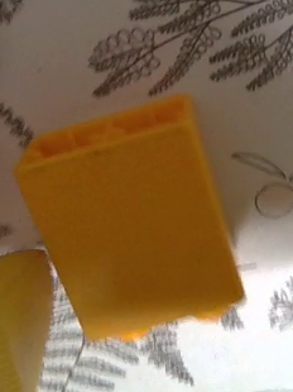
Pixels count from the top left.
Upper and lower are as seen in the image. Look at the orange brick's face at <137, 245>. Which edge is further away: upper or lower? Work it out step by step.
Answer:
Normal (right, down, forward): (-0.02, 0.47, -0.88)
Result: The lower edge.
